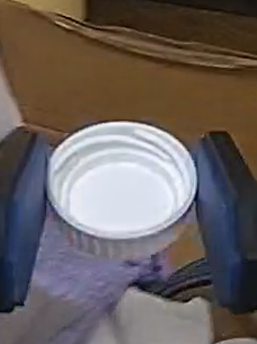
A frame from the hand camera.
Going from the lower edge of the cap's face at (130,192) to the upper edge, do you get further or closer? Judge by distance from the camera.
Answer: further
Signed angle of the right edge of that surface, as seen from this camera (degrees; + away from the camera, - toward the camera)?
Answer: -1
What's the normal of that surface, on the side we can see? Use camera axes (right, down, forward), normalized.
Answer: [-0.02, -0.51, -0.86]
